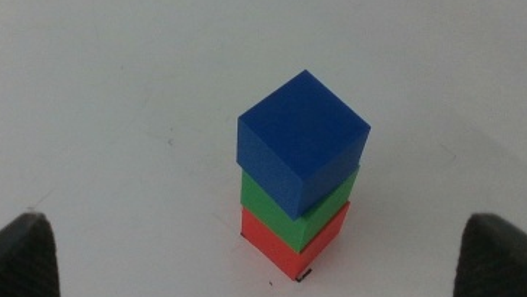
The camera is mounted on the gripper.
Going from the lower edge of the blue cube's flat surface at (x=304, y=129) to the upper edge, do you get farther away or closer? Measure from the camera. Farther away.
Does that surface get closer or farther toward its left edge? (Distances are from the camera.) Closer.
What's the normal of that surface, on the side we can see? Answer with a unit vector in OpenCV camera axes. [0.09, -0.43, -0.90]
